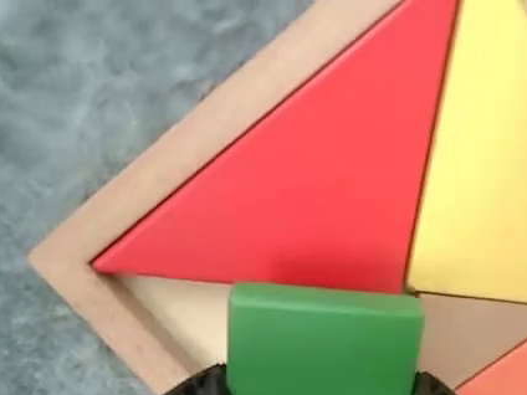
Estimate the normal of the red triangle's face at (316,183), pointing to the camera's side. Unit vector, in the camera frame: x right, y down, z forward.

x=-0.02, y=0.14, z=-0.99

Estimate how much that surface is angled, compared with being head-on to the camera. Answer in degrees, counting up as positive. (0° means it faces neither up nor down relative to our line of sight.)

-7

